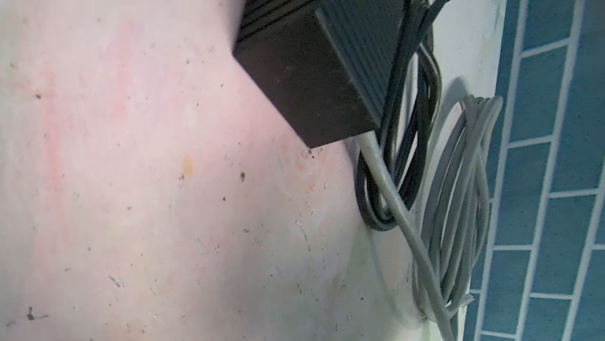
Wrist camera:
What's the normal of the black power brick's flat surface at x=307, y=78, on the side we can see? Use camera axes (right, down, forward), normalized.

(-0.06, 0.87, -0.48)

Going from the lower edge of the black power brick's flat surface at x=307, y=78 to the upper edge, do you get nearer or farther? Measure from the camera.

Nearer

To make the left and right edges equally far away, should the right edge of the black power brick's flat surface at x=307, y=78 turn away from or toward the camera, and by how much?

Turn it away from the camera by 3 deg

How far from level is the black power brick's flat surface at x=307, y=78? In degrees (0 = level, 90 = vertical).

86 deg

